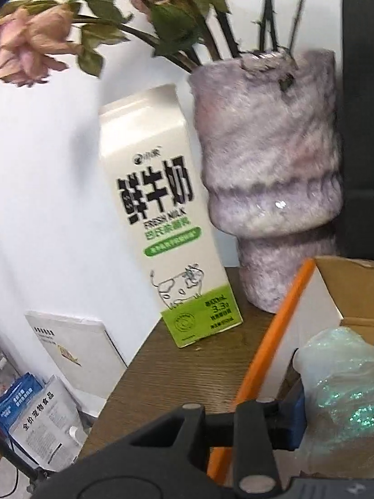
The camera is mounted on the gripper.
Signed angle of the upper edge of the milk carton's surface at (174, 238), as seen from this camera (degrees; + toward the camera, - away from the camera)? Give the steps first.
Normal (right, down, forward): x=0.10, y=0.37, z=-0.92
Result: 20
